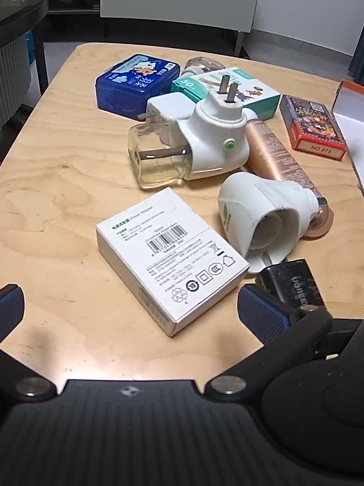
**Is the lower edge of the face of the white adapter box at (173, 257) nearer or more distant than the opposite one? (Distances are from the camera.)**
nearer

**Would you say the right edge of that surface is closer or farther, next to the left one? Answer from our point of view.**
farther

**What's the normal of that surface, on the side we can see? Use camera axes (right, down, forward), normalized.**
[0.15, -0.52, -0.84]

